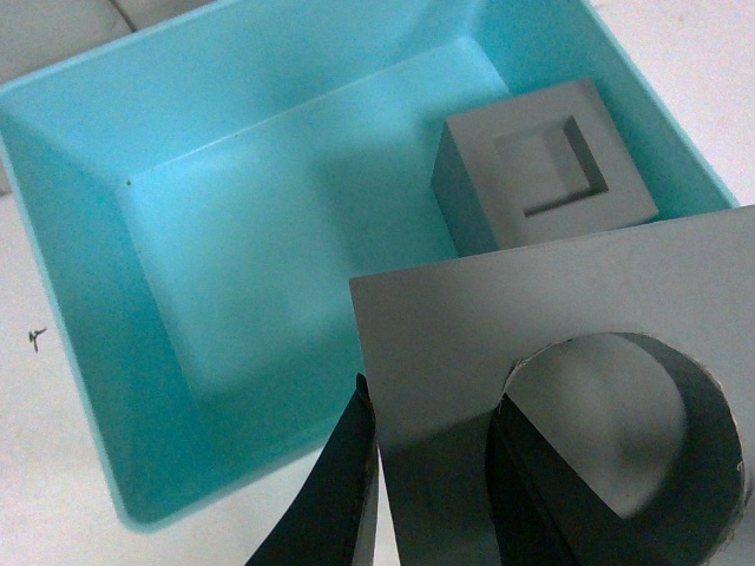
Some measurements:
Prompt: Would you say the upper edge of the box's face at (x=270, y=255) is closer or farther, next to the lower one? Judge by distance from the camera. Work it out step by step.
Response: Normal (right, down, forward): (0.03, -0.29, -0.96)
Result: Farther

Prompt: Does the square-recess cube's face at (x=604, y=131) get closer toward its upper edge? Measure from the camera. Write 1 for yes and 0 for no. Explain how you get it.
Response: Normal (right, down, forward): (-0.05, -0.25, -0.97)
Result: 0

